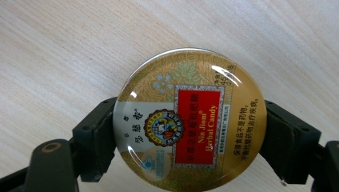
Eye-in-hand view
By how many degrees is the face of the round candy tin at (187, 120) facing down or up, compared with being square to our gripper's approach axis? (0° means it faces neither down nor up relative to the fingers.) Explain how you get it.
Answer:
Normal (right, down, forward): [-0.01, 0.21, -0.98]
Fingers: [-0.01, -0.31, 0.95]
Result: 6 degrees up
